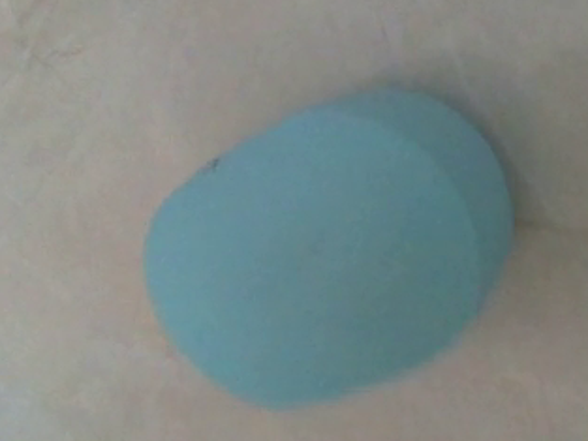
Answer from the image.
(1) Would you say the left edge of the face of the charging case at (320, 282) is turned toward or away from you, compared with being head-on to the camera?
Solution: away
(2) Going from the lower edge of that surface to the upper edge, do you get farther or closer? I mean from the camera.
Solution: closer
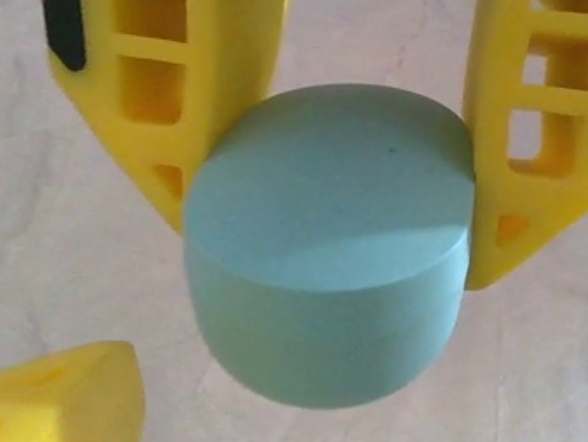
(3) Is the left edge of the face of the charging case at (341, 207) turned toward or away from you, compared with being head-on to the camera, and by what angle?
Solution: 0 degrees
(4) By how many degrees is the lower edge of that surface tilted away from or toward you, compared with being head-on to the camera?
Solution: 49 degrees toward
